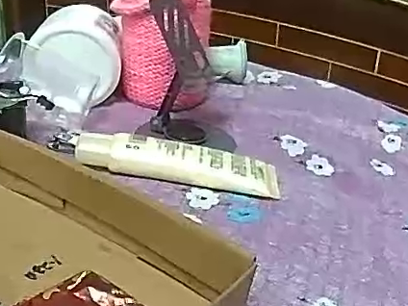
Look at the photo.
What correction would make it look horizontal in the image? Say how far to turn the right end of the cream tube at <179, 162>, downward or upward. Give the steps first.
Ends: right <281, 184>; left <76, 146>
Result: turn it 11° upward
